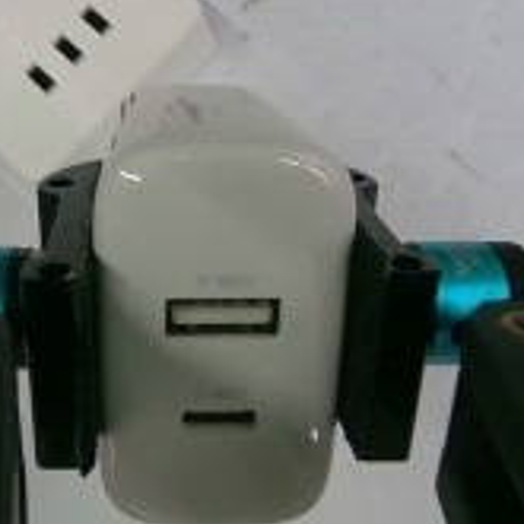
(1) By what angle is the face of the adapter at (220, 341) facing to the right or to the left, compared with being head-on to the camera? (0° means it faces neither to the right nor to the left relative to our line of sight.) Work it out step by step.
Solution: Normal (right, down, forward): x=0.17, y=0.33, z=-0.93
Result: right by 7°
